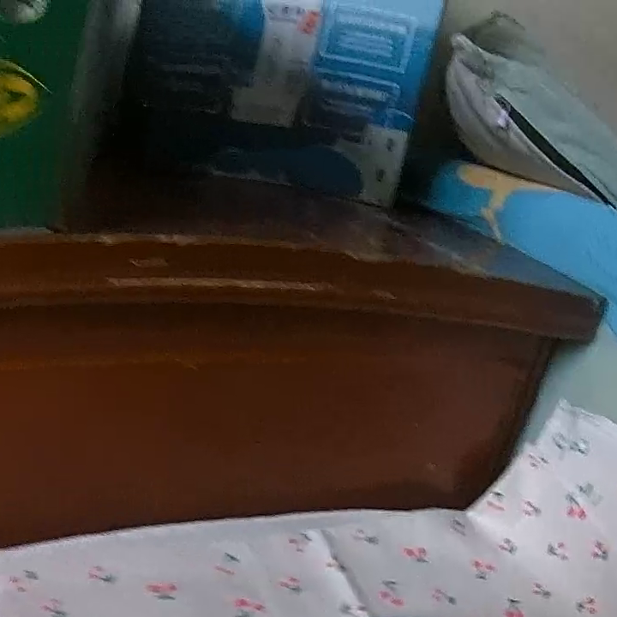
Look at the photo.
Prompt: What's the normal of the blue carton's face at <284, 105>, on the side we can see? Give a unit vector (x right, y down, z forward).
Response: x=-0.09, y=0.28, z=-0.96

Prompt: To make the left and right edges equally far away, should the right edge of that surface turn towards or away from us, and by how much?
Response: Turn it away from us by 7 degrees.

